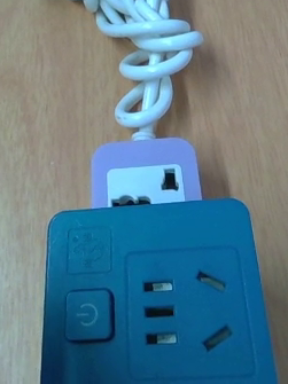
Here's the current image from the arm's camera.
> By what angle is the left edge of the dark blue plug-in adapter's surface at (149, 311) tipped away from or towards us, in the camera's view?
away from us by 4 degrees
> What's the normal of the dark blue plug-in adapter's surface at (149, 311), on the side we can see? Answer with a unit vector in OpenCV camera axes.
x=-0.09, y=-0.32, z=-0.94
